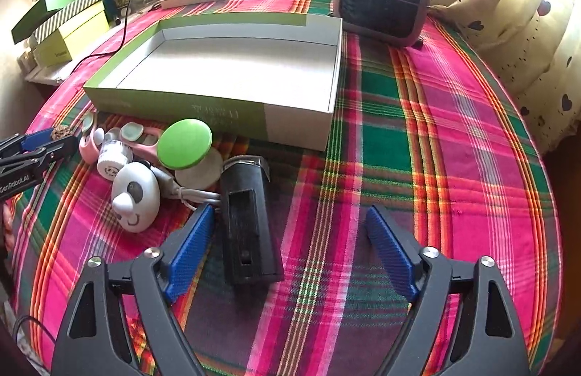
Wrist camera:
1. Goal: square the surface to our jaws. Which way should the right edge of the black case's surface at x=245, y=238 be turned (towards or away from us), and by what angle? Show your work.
Normal (right, down, forward): x=-0.04, y=-0.36, z=-0.93
Line between the fingertips: x=1.00, y=0.00, z=0.01
Result: Turn it 3 deg away from us
